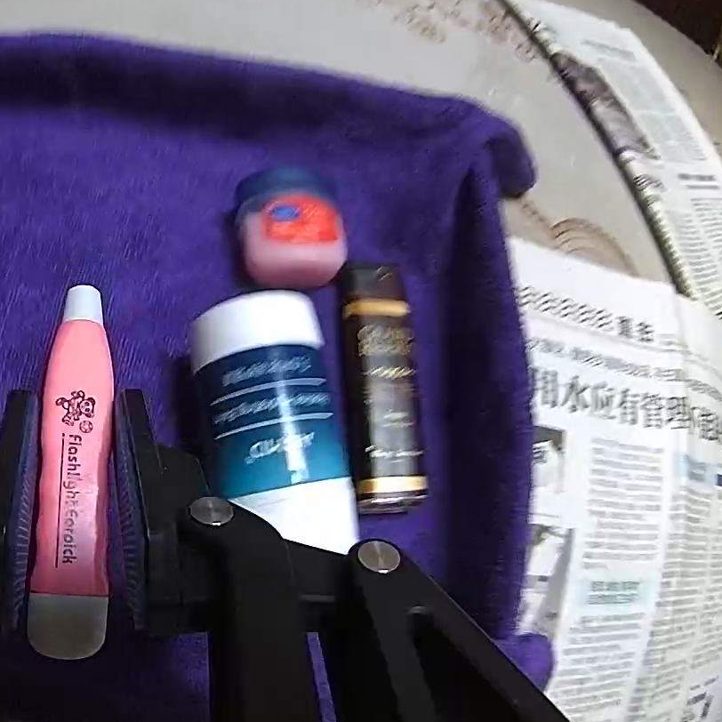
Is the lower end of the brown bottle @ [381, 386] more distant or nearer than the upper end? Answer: Nearer
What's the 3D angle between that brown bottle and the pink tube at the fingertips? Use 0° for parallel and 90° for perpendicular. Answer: 6°
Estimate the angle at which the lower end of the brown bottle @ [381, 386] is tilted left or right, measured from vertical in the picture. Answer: 4° right
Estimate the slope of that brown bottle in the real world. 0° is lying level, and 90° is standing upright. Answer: 2°
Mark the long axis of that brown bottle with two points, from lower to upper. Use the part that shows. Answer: [385, 511] and [367, 260]
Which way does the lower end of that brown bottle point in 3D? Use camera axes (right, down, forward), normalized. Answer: [0.09, 0.93, -0.34]
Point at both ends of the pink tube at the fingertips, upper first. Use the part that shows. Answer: [83, 285] and [64, 659]
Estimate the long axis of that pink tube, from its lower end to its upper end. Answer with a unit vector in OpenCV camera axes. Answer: [-0.20, -0.91, 0.37]
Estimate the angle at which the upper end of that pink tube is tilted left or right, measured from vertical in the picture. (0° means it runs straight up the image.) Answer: 3° right
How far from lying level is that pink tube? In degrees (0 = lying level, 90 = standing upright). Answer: 2°
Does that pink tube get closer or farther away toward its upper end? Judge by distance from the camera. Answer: Farther away
